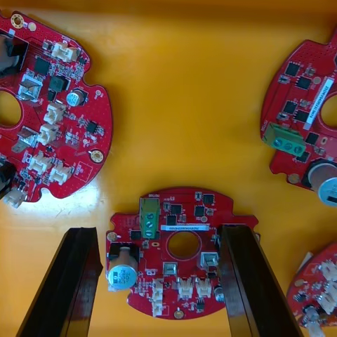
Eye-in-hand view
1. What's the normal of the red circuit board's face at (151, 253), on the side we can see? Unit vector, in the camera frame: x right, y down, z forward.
[0.05, 0.40, -0.92]
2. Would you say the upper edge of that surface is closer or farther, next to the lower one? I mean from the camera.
Closer
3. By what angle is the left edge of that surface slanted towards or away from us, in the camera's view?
0 degrees
